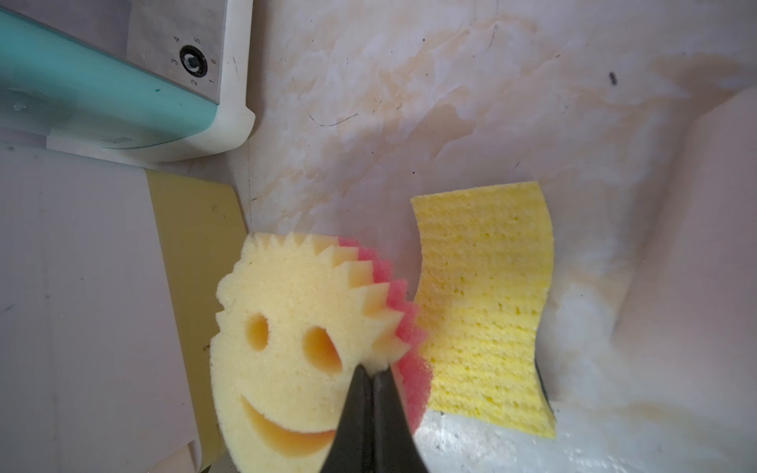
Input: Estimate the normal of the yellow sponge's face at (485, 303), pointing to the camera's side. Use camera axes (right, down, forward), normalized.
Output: (-0.46, 0.00, -0.89)
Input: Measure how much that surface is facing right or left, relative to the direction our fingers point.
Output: 32° left.
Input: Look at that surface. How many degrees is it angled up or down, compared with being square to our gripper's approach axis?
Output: 27° up.
